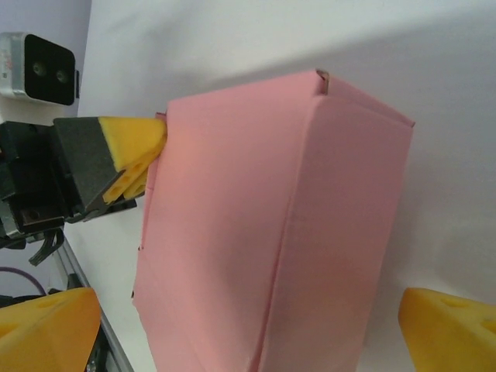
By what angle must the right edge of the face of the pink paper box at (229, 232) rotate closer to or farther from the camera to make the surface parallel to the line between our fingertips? Turn it 56 degrees farther from the camera.
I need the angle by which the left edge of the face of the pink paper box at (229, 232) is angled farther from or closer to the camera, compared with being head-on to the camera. 61 degrees farther.
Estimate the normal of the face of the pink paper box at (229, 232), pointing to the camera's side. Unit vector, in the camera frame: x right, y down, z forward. [-0.84, -0.13, -0.53]
